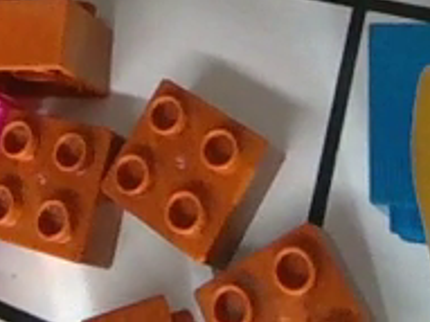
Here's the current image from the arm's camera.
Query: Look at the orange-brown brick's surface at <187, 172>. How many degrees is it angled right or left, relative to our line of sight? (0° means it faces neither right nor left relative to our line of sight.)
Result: 18 degrees left.
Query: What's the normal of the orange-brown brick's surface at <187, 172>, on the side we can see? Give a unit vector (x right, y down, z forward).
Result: x=-0.28, y=-0.15, z=-0.95
